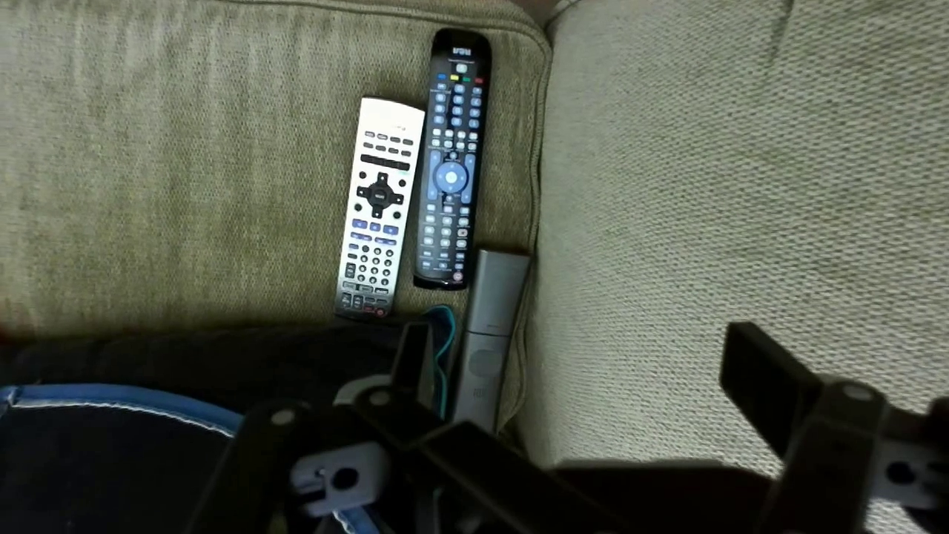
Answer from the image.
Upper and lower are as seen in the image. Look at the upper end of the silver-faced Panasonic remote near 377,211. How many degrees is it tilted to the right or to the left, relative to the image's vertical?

7° to the right

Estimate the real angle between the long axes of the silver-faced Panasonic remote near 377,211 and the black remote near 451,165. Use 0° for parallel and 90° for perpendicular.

6°

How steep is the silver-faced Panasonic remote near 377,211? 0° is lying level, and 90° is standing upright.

7°

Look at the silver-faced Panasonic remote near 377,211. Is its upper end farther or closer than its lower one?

Closer

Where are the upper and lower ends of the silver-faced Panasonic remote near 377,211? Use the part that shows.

391,101 and 364,319

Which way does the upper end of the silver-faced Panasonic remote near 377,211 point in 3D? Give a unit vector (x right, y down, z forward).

[0.17, -0.93, -0.31]

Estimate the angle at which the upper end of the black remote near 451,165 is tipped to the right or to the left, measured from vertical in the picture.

5° to the right

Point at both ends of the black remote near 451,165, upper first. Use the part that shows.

462,30 and 441,288

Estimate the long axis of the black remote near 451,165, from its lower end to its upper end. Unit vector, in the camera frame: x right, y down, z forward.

[0.10, -0.96, -0.25]

